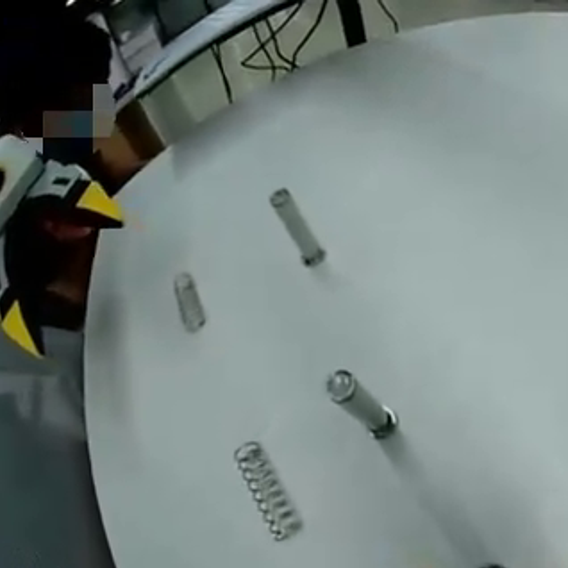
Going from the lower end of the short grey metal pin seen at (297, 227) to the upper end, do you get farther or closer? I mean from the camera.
Closer
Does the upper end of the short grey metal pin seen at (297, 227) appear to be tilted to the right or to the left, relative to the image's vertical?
Left
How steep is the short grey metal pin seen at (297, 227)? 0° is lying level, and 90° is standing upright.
88 deg
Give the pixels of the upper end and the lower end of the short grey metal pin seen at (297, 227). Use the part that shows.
(276, 190) and (318, 263)
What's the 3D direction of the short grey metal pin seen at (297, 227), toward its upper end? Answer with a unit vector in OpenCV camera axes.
[-0.44, -0.54, -0.72]
